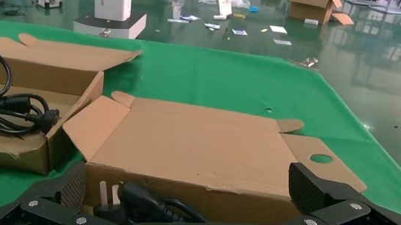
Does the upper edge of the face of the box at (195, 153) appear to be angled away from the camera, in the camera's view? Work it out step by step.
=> Normal (right, down, forward): (0.15, -0.92, -0.35)
Result: yes
